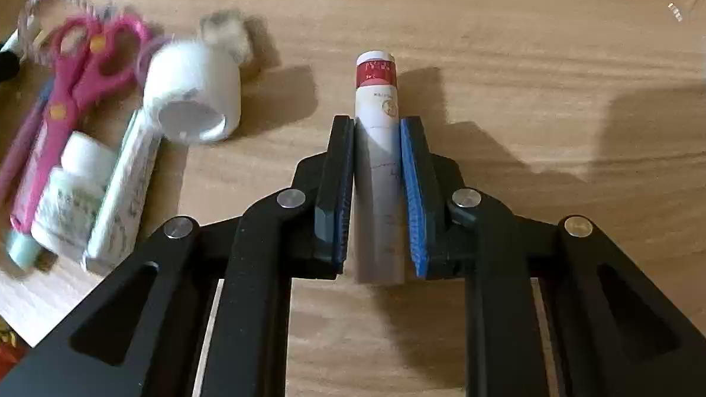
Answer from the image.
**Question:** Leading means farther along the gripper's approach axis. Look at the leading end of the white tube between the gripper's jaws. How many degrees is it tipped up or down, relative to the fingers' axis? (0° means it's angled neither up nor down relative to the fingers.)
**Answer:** 41 degrees up

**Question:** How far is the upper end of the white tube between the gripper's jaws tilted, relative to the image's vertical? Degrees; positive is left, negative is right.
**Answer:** 1

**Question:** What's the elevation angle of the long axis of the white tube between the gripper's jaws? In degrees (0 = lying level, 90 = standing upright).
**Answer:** 8 degrees

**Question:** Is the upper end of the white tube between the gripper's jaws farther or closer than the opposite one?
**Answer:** Farther

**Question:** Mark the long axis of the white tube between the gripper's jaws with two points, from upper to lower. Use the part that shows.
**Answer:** x=376, y=51 and x=380, y=283

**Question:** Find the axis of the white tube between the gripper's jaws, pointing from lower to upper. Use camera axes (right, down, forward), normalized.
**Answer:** (0.01, -0.99, 0.16)

